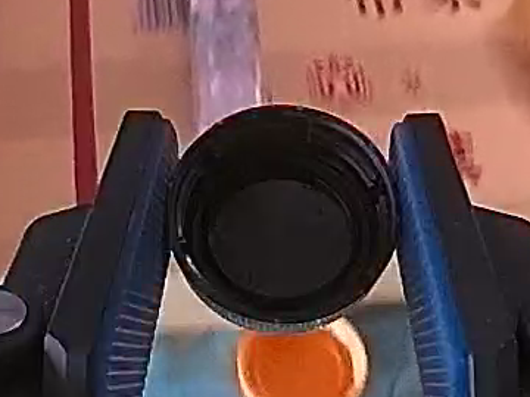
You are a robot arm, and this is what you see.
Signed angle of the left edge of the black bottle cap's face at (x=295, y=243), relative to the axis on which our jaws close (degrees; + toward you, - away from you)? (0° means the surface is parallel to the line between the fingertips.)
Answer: 1
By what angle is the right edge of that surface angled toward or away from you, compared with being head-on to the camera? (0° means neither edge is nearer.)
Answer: Away from me by 2°.
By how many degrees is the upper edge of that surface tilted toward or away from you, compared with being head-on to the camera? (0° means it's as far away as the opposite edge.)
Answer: Away from me by 4°.
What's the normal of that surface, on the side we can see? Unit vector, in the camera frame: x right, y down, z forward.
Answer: (0.01, -0.12, -0.99)
